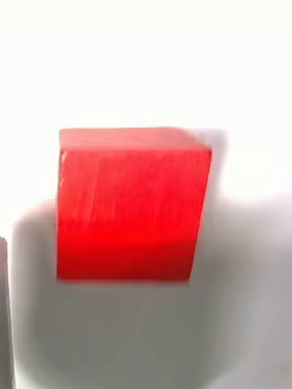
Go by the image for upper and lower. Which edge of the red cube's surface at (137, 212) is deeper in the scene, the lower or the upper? lower
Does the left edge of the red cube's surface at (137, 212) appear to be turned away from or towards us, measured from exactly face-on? towards
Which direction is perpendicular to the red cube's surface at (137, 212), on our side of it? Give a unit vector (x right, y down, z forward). (0.22, 0.30, -0.93)
